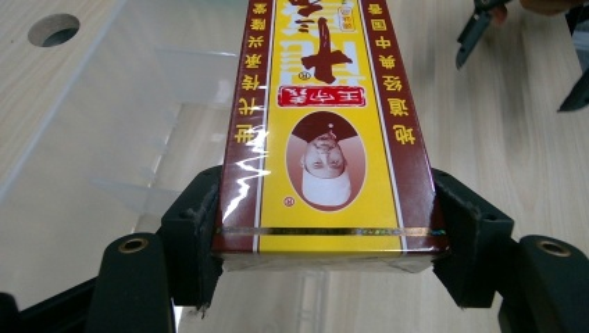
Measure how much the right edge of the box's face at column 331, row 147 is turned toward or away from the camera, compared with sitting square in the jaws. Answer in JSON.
{"direction": "away", "degrees": 1}
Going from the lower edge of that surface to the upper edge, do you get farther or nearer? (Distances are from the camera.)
farther
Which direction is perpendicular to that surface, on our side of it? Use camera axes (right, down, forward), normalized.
x=0.01, y=-0.47, z=-0.88
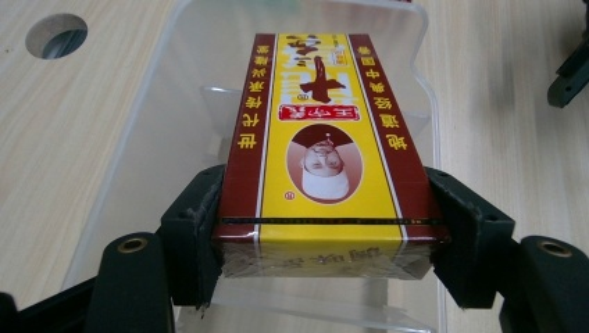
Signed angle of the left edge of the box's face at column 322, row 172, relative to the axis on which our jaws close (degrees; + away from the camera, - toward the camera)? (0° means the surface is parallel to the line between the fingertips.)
-1
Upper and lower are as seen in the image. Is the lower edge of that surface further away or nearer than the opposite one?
nearer
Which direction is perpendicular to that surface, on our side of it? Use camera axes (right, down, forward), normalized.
x=0.01, y=-0.63, z=-0.77
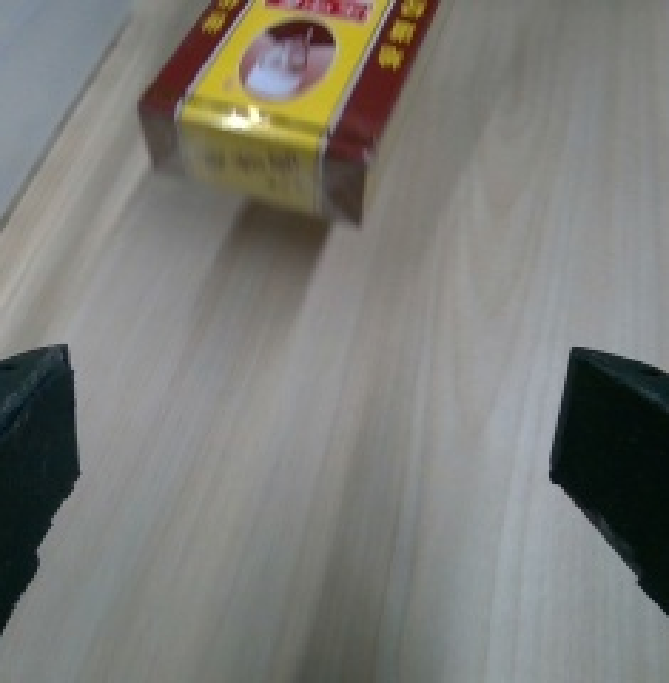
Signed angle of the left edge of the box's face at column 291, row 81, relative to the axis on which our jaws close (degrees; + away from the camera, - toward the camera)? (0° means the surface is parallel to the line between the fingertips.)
5
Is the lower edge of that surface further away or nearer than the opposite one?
nearer
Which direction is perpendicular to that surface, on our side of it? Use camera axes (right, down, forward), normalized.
x=0.02, y=-0.43, z=-0.90
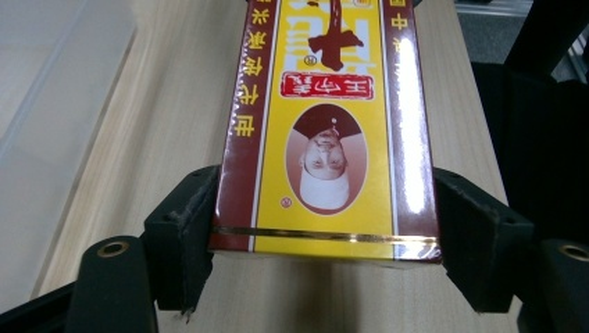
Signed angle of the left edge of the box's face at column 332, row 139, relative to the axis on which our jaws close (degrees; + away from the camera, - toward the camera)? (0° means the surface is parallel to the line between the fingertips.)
2
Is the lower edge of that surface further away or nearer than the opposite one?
nearer
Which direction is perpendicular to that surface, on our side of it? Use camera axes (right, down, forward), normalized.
x=-0.04, y=-0.33, z=-0.94
